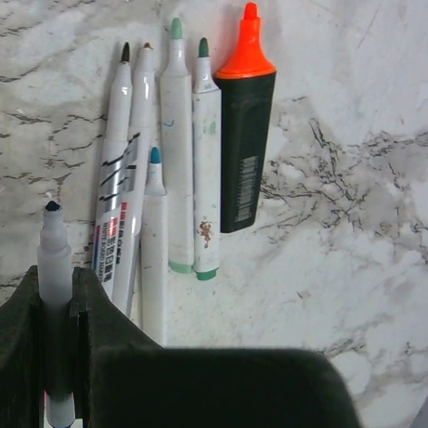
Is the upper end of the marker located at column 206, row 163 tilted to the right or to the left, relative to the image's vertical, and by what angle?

0°

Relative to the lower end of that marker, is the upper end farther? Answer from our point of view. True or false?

False

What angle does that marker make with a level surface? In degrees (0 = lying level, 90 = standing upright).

1°

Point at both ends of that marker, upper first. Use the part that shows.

column 205, row 38 and column 207, row 280

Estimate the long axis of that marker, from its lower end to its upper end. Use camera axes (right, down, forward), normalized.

(0.00, -0.91, -0.41)

